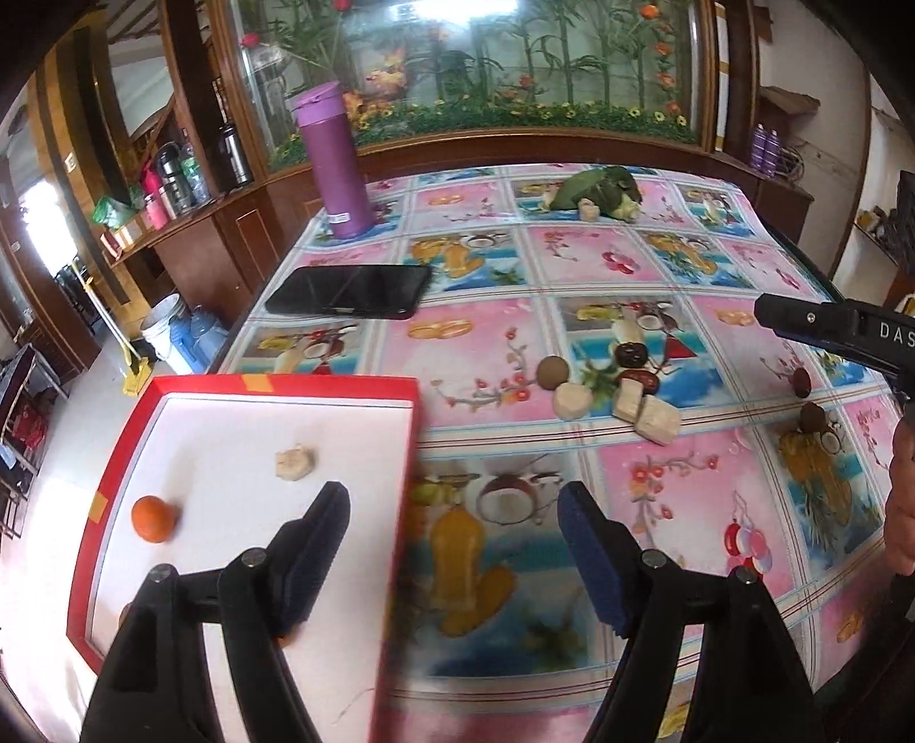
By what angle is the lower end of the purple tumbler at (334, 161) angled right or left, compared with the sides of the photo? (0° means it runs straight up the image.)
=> 16° right
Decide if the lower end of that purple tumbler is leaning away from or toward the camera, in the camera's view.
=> Away
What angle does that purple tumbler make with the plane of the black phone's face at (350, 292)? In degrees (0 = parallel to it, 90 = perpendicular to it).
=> 87°
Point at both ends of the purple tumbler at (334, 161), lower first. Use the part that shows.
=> (356, 236) and (314, 87)
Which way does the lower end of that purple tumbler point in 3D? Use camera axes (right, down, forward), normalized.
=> x=0.11, y=0.66, z=0.74
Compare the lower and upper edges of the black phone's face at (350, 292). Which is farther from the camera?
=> Upper
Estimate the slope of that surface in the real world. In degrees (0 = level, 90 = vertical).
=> 3°
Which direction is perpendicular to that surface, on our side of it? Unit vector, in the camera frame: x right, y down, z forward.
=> x=-0.06, y=-0.64, z=-0.76
